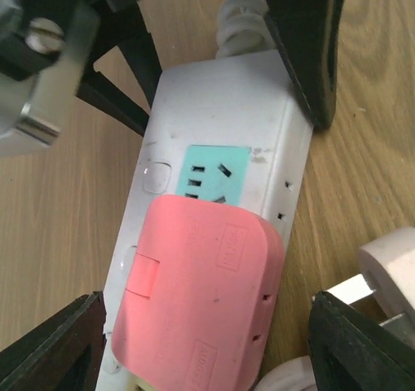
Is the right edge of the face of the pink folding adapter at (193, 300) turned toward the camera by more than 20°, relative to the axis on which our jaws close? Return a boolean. True
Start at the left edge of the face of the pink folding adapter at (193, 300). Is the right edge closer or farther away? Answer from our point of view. Closer
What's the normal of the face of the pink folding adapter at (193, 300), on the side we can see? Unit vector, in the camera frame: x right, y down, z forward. x=-0.54, y=-0.25, z=-0.80
